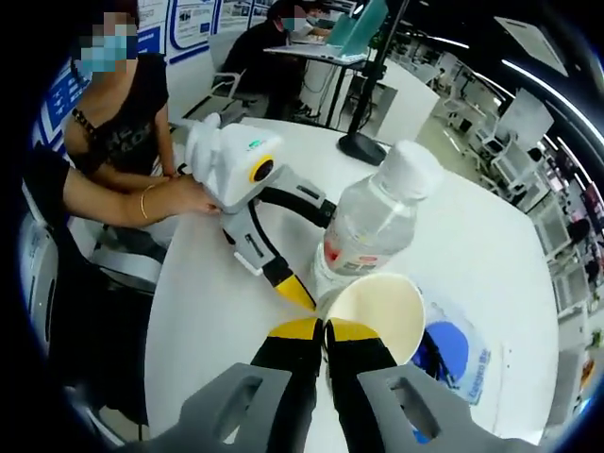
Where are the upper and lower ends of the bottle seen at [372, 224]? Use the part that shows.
[426, 149] and [313, 296]
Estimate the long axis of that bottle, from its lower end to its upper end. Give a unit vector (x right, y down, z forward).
[0.27, -0.64, -0.72]
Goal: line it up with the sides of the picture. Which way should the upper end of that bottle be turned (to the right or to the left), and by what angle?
Turn it to the left by 38 degrees.
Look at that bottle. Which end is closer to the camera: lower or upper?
The upper end.
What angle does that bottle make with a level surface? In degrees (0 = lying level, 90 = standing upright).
78 degrees.
